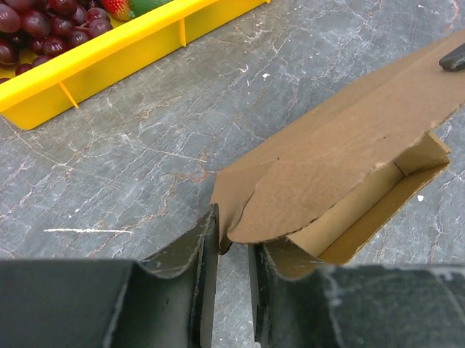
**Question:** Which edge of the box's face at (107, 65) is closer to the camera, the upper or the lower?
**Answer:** The upper edge

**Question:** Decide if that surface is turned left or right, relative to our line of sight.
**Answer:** Right

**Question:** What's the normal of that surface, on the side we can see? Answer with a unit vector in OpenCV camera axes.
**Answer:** (0.63, 0.77, -0.06)

